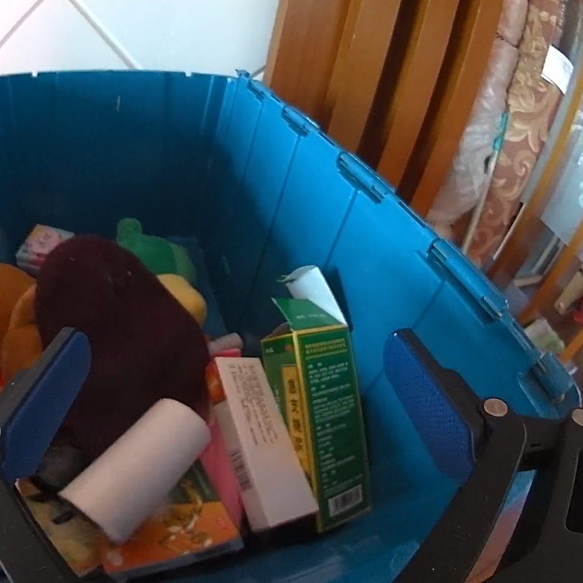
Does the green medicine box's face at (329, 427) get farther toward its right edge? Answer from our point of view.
yes
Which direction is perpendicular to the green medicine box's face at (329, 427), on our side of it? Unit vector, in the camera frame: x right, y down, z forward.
[0.52, -0.25, -0.82]
